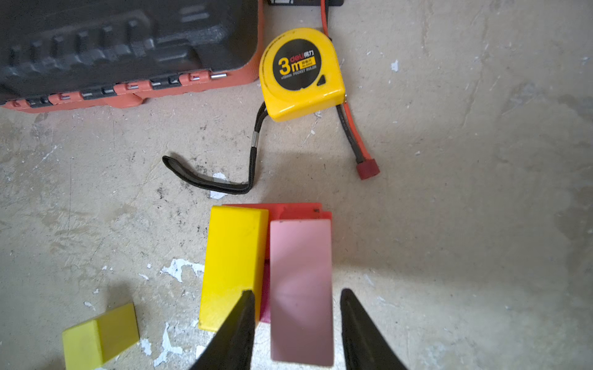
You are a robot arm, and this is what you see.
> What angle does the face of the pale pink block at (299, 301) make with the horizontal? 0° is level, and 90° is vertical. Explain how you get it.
Normal (right, down, forward): (-0.10, -0.08, -0.99)
Up: (-0.17, -0.12, -0.98)
Result: 5°
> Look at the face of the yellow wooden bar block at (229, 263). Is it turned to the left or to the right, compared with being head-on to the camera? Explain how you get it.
Normal (right, down, forward): (-0.20, -0.13, -0.97)
Result: to the left
